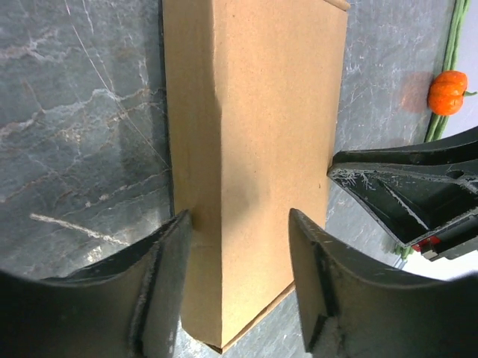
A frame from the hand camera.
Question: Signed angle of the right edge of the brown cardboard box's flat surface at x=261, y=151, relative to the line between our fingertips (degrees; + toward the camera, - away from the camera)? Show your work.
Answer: Normal (right, down, forward): (0.77, 0.19, -0.61)
Line between the fingertips: (1.00, -0.01, -0.01)
Result: -51

